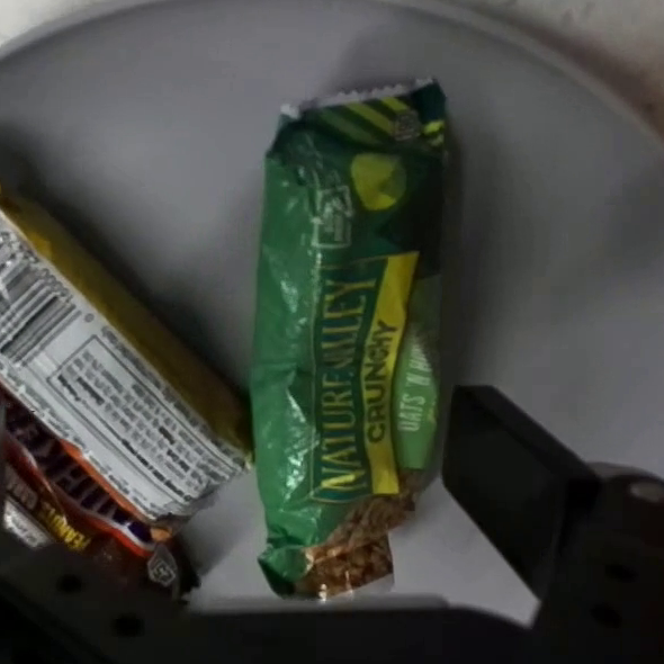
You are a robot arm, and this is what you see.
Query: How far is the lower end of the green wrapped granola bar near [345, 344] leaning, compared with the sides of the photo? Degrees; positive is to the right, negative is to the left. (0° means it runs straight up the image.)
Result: -4
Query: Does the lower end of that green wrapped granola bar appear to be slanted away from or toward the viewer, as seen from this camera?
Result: Away.
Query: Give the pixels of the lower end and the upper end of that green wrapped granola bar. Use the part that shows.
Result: [328, 604] and [363, 81]
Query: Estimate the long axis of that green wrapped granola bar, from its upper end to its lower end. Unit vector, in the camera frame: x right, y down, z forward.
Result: (-0.06, 0.96, 0.28)
